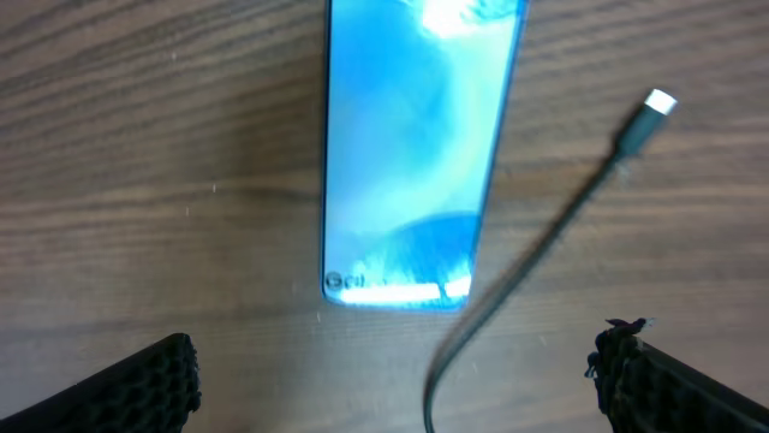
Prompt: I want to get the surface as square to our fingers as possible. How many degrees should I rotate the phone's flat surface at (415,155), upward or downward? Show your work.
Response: Normal (right, down, forward): [-0.01, 0.40, -0.91]
Fingers: [0.01, -0.44, 0.90]
Result: turn it downward by 2 degrees

